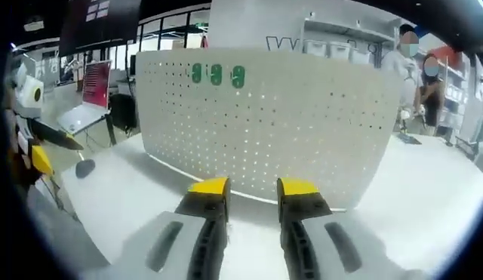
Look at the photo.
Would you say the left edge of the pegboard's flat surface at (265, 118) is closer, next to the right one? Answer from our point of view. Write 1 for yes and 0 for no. 0
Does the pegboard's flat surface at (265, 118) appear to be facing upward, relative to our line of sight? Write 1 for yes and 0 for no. 0
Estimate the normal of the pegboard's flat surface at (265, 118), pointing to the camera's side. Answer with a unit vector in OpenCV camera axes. (-0.34, 0.43, -0.84)
